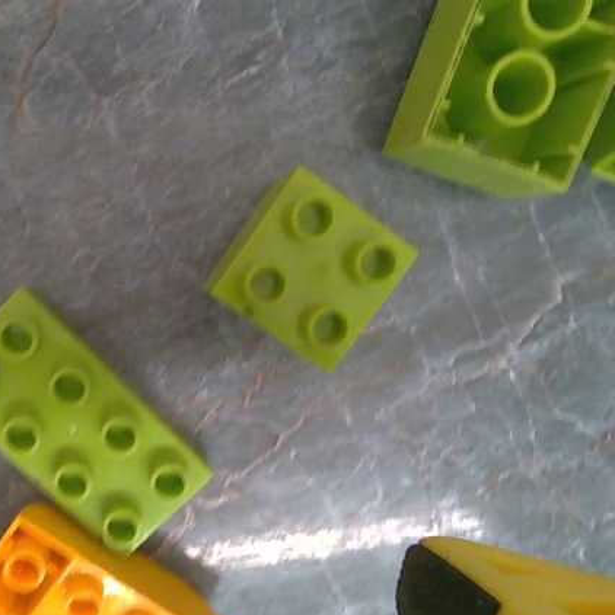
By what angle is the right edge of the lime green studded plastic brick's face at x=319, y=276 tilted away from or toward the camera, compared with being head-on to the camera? Away by 18°
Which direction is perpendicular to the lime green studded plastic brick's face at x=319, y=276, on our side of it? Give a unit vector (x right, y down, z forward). x=0.29, y=0.12, z=-0.95
